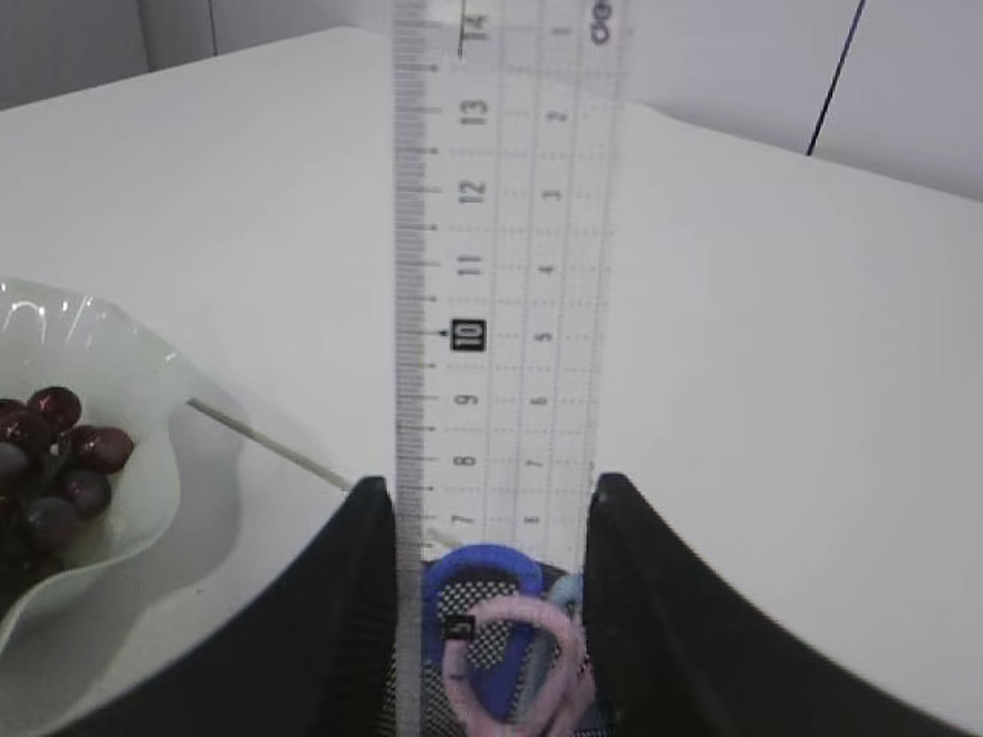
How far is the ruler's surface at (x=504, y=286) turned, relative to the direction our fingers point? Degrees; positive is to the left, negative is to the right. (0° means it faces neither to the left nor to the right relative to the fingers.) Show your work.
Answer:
Normal (right, down, forward): (0.05, 0.29, -0.96)
Fingers: (-0.02, -0.45, 0.89)
Result: -2
